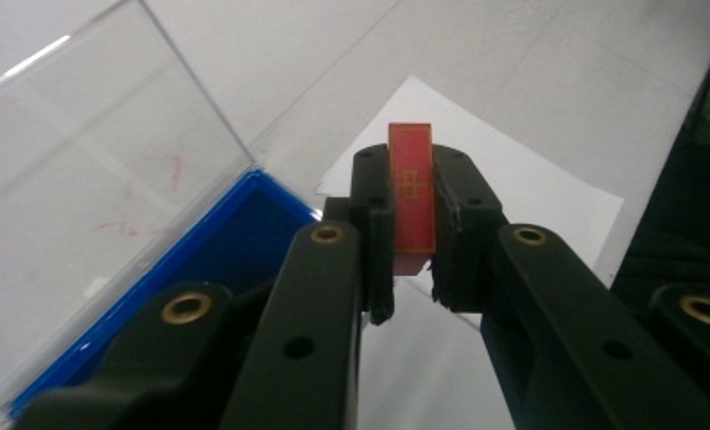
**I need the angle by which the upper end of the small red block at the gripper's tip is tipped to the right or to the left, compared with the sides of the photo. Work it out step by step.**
Ends: upper (405, 121); lower (419, 274)
Result: 5 degrees to the left

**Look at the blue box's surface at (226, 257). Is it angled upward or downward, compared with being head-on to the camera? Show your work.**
Normal (right, down, forward): x=0.05, y=-0.38, z=-0.92
Result: Upward

